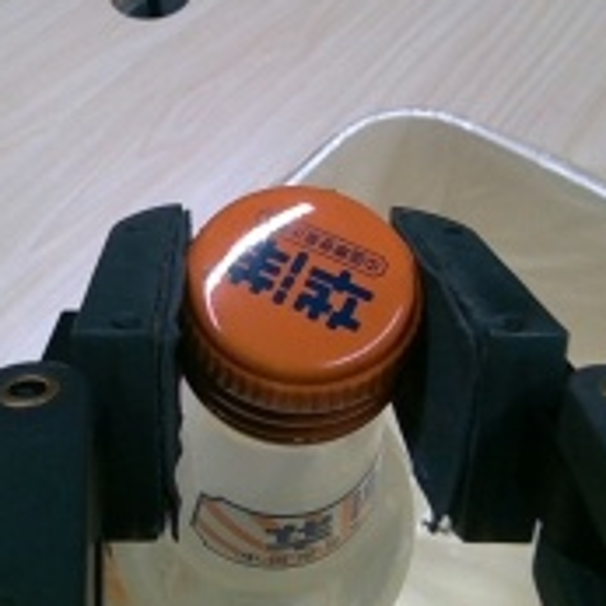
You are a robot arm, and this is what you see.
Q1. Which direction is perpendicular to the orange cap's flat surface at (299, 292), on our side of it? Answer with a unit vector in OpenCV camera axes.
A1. [0.09, -0.61, -0.78]

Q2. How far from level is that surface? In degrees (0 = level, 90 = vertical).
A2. 9 degrees

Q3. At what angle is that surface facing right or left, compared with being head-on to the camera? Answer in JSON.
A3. {"direction": "right", "degrees": 6}

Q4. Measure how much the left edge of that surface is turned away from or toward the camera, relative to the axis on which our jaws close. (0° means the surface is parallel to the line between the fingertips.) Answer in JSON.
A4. {"direction": "toward", "degrees": 1}

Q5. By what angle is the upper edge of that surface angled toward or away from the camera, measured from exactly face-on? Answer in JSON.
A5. {"direction": "away", "degrees": 39}

